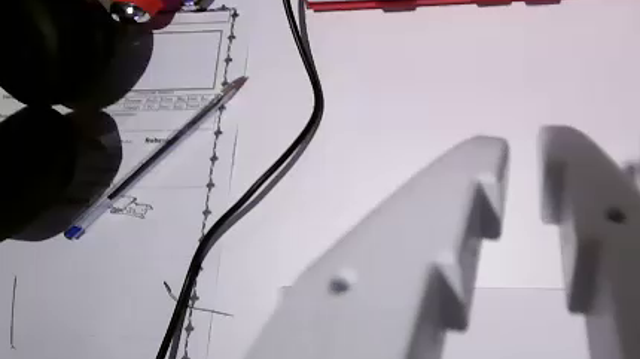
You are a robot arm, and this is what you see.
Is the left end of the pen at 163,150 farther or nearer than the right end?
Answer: farther
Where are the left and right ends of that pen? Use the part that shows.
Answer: 67,237 and 245,77
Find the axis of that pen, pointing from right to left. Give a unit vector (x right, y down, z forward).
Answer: [-0.70, 0.68, 0.21]
